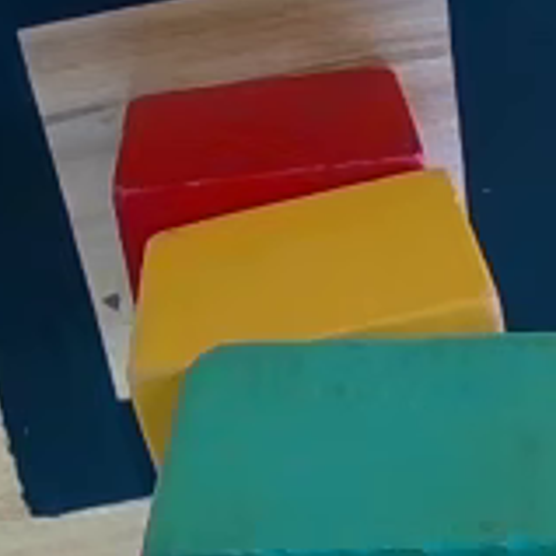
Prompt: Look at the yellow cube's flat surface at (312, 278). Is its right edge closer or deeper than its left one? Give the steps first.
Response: Normal (right, down, forward): [-0.20, -0.85, -0.48]
Result: closer

